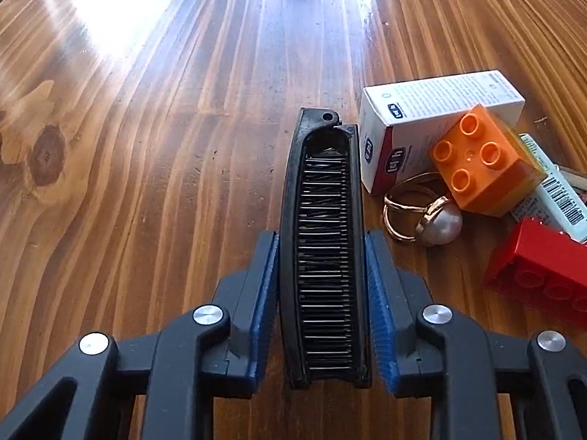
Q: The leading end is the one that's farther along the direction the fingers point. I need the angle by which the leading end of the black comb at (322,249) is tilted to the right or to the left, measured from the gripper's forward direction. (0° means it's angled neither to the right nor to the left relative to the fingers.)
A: 1 deg to the right
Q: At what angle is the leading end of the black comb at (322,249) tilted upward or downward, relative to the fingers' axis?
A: 35 deg upward
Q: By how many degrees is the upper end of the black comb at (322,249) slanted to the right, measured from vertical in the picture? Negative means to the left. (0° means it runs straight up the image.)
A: 0
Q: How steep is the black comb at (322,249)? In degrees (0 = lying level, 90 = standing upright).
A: 2 deg
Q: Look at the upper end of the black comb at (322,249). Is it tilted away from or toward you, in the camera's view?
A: away from me
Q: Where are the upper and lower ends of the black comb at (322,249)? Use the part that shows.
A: (322,108) and (322,388)
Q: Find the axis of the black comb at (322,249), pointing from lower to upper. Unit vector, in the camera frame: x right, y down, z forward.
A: x=0.04, y=-0.88, z=0.47
